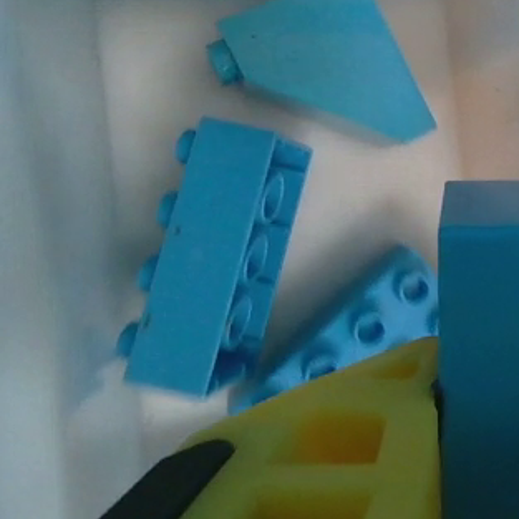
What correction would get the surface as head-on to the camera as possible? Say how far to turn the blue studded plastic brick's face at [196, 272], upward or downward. Turn it upward by 6 degrees
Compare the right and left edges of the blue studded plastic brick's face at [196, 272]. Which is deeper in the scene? The left edge
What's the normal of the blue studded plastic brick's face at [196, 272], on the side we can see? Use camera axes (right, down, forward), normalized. x=-0.20, y=0.09, z=-0.98
